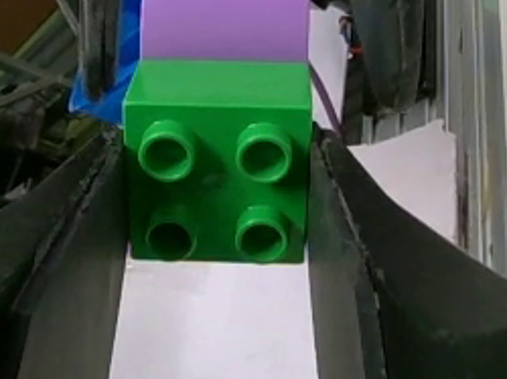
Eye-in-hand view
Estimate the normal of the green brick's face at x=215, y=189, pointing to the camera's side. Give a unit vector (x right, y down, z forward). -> (-0.01, 0.48, -0.88)
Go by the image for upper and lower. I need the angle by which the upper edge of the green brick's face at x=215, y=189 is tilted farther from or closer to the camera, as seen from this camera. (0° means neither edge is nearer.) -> closer by 29 deg
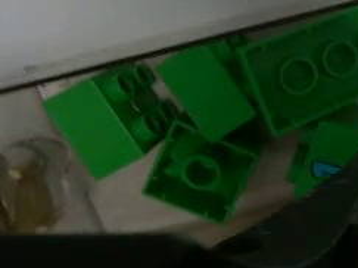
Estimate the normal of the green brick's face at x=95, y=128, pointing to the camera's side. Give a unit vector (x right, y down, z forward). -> (-0.28, 0.29, -0.91)
